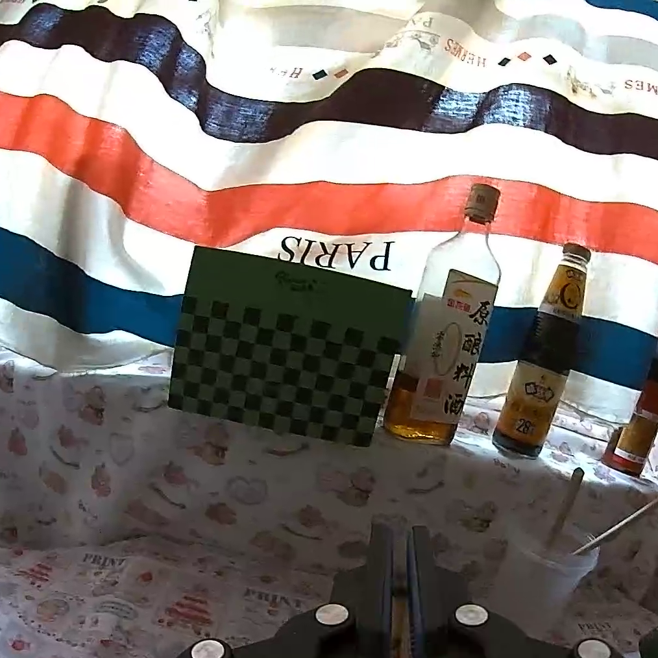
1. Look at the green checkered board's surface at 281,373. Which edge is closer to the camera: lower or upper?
upper
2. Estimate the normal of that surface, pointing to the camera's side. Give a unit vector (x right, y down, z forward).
(0.00, 0.11, -0.99)
